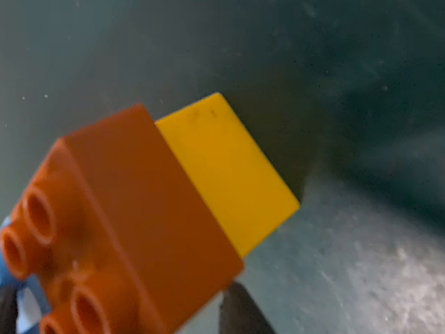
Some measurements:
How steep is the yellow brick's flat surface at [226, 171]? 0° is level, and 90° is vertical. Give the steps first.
Normal (right, down, forward): (0.59, -0.46, -0.67)
Up: (-0.57, 0.34, -0.74)
Result: 90 degrees
